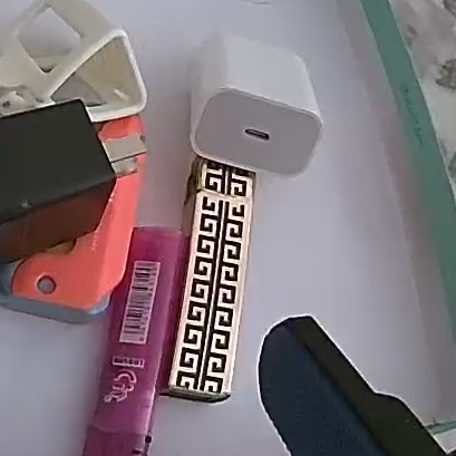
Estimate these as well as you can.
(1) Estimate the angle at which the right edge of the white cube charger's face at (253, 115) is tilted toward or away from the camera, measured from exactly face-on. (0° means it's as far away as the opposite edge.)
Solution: away from the camera by 6°
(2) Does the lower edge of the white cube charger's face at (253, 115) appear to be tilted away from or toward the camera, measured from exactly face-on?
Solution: away from the camera
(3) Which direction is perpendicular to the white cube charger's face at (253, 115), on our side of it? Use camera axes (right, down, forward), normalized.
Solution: x=0.04, y=0.62, z=-0.78
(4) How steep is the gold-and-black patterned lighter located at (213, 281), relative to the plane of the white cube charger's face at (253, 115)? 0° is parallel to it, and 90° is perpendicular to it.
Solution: 58°
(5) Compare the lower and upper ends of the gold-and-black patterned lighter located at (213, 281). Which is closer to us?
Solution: the lower end
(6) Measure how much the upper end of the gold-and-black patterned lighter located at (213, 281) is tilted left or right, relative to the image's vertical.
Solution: right by 7°
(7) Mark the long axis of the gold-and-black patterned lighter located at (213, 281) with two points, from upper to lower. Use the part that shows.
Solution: (226, 158) and (195, 402)
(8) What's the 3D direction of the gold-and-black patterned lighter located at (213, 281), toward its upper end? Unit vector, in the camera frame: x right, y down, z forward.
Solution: x=0.09, y=-0.93, z=0.35
